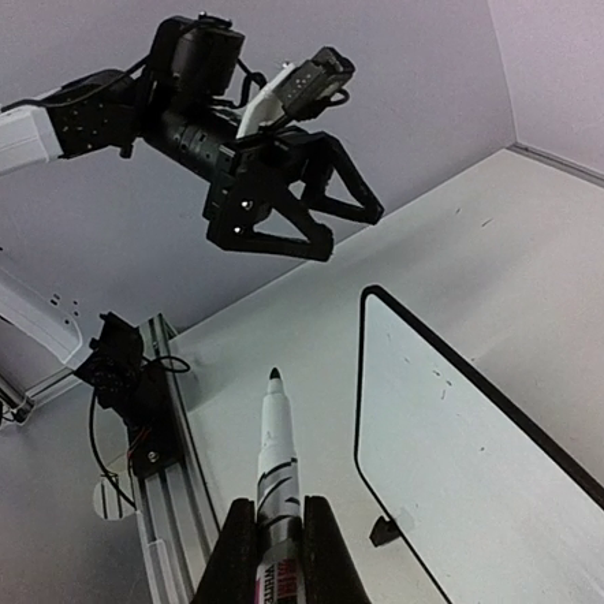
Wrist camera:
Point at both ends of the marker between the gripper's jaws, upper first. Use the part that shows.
278,368 and 279,603
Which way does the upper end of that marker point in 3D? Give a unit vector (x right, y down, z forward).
x=-0.05, y=-0.41, z=0.91
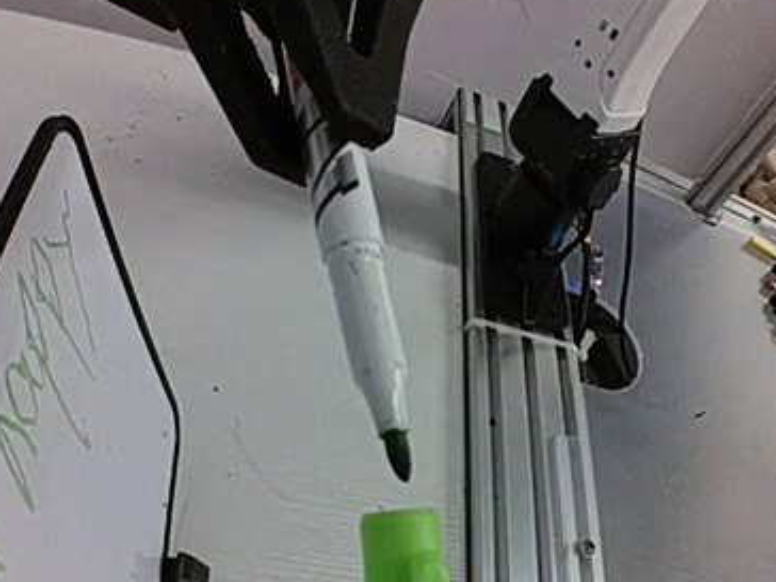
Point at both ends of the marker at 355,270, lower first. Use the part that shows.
408,480 and 305,59
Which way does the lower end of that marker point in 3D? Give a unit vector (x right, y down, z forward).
x=0.23, y=0.89, z=-0.40
